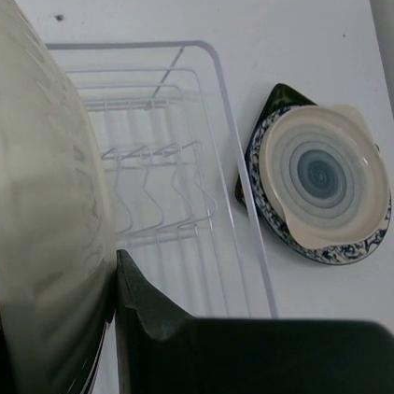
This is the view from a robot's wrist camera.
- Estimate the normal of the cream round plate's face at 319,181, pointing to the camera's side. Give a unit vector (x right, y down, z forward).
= [0.43, -0.25, -0.87]
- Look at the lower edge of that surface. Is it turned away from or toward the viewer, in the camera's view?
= Toward
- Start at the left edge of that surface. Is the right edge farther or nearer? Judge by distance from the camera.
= Farther
